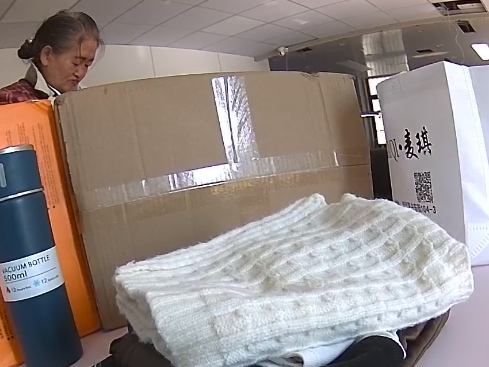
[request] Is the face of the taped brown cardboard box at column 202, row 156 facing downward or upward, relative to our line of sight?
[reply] Up
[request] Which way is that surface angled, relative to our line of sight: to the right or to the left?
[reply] Right
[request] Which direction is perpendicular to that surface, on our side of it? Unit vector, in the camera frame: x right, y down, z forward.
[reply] (0.44, -0.09, -0.89)
